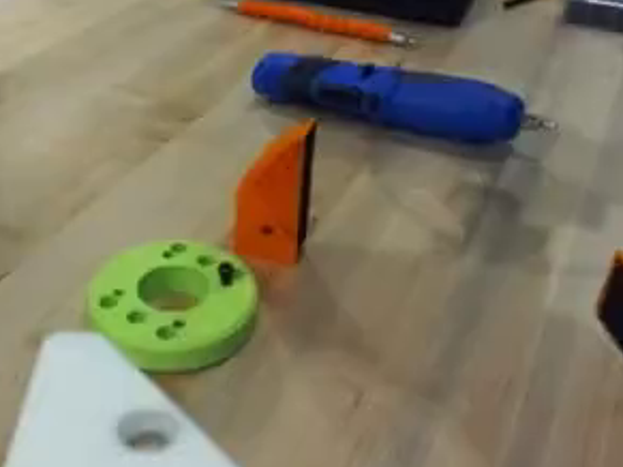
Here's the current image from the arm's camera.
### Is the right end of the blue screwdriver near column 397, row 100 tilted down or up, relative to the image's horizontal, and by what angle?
down by 10 degrees

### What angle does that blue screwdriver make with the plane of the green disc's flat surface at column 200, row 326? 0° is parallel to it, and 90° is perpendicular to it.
1 degree

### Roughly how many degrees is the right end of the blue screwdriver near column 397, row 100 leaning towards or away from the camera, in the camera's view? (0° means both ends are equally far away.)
towards by 12 degrees

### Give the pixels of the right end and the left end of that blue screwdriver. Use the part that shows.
column 551, row 128 and column 253, row 73

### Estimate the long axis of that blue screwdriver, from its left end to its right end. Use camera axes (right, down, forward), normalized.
(0.94, 0.24, -0.26)

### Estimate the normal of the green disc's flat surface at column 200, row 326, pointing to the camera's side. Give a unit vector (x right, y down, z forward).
(0.06, -0.80, -0.60)

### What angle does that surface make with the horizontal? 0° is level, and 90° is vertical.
2 degrees

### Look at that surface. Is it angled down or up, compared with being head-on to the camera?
up

